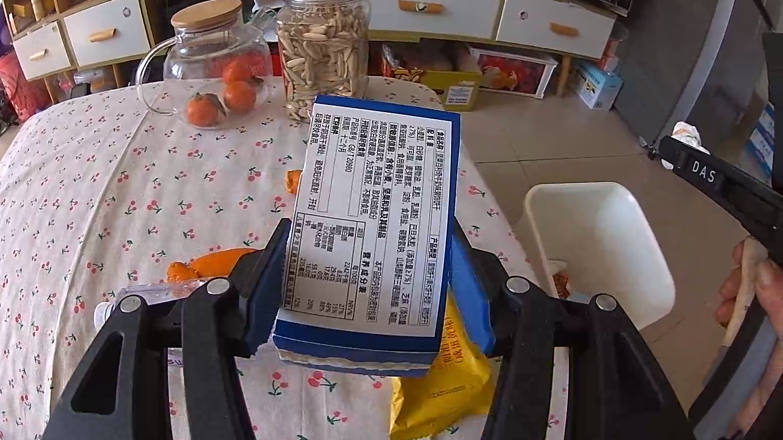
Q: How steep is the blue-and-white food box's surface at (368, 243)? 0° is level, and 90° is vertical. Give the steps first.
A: Normal (right, down, forward): x=0.09, y=-0.17, z=-0.98
Up: x=0.13, y=-0.56, z=-0.82
Result: 24°
